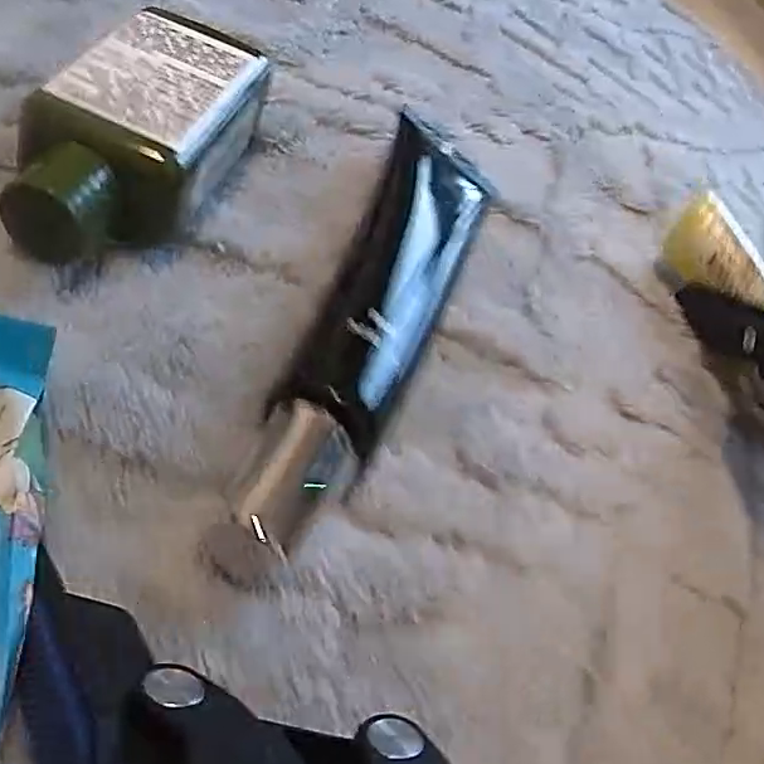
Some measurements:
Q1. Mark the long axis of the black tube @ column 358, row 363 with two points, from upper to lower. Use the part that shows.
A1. column 456, row 138 and column 231, row 575

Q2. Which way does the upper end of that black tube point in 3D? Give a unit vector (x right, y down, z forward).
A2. x=0.33, y=-0.63, z=0.71

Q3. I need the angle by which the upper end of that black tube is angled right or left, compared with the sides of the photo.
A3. 27 deg right

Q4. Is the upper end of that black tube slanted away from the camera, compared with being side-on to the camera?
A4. yes

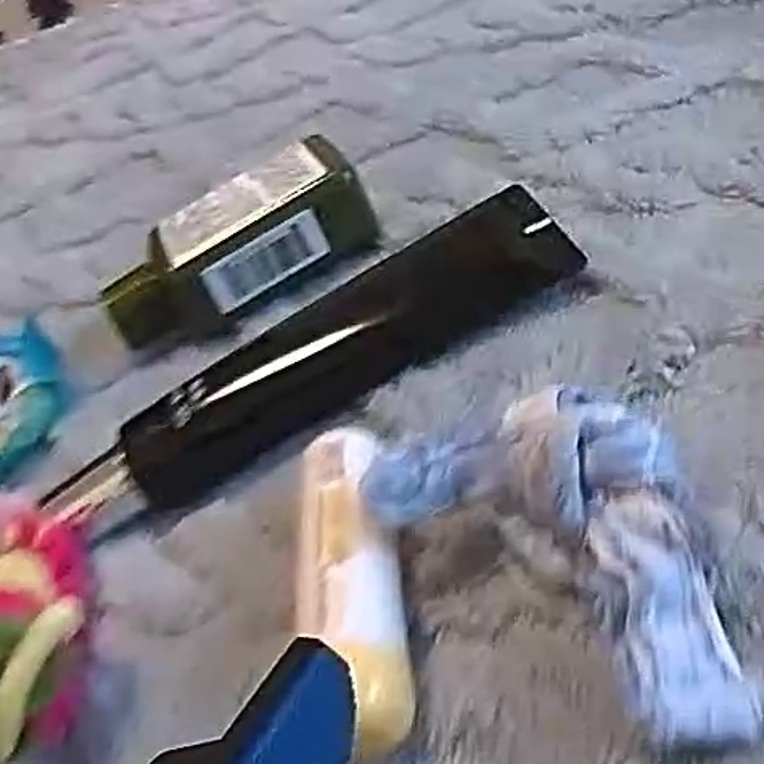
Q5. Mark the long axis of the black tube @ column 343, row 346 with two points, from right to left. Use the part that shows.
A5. column 563, row 217 and column 131, row 482

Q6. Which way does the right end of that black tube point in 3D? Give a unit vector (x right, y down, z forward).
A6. x=0.85, y=-0.52, z=0.08

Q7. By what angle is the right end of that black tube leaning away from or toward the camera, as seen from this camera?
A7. 4 deg away

